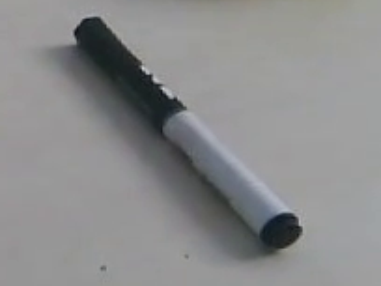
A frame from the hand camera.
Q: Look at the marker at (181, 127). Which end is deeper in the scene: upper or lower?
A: the upper end
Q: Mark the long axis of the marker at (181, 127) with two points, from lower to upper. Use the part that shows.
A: (293, 242) and (80, 23)
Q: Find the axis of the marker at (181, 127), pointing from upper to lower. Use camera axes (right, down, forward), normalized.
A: (0.52, 0.59, -0.62)
